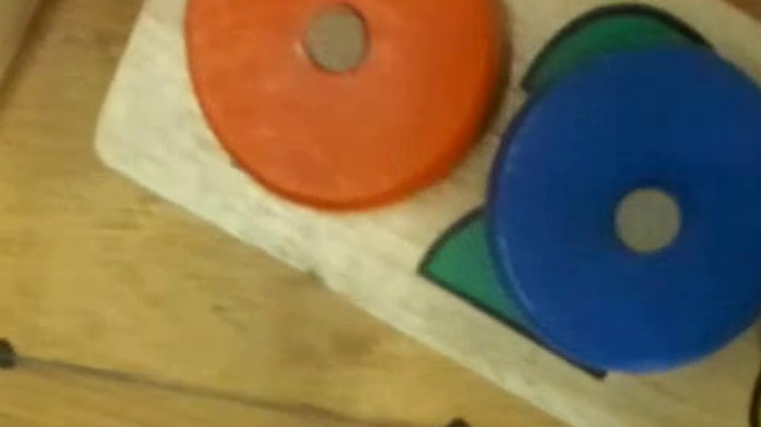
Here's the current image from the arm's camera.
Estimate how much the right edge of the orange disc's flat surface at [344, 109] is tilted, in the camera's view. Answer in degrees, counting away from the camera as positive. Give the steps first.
Normal (right, down, forward): x=-0.08, y=0.07, z=-0.99
Result: -6
